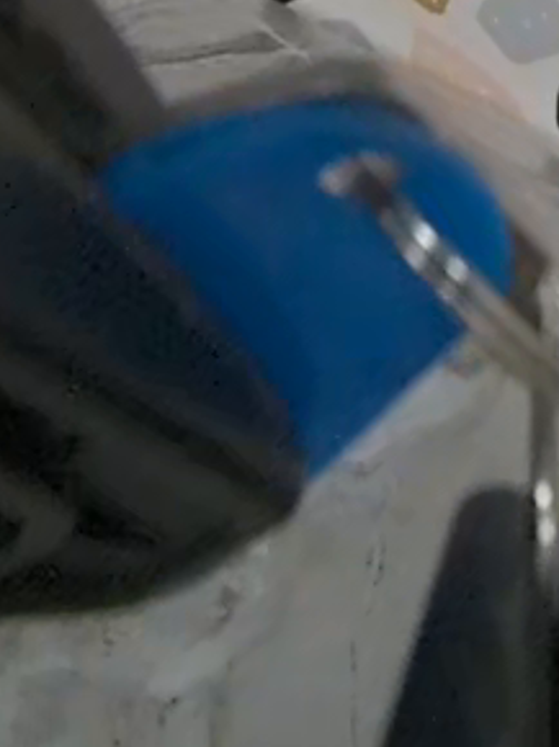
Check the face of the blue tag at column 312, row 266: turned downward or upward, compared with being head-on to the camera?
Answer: Down.
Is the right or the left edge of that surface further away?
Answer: Right.
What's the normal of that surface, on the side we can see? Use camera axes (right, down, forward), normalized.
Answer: [0.20, 0.74, -0.64]
